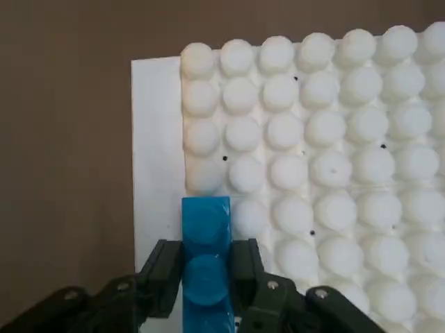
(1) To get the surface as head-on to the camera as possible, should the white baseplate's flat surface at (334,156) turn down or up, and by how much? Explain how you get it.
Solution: Normal (right, down, forward): (-0.06, -0.13, -0.99)
Result: Turn it 10° down.
